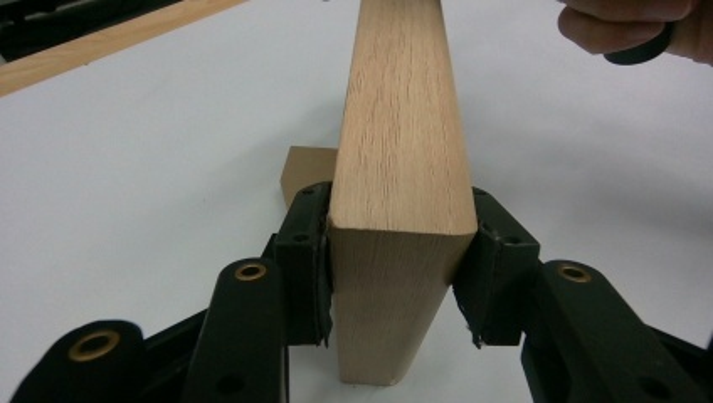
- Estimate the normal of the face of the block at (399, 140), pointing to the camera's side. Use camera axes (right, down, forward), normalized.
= (0.05, -0.57, -0.82)
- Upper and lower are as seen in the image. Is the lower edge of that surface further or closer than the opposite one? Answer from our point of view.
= Closer.
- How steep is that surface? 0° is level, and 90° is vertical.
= 4 degrees.
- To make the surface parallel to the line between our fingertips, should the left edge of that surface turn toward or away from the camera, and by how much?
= Turn it 3 degrees away from the camera.
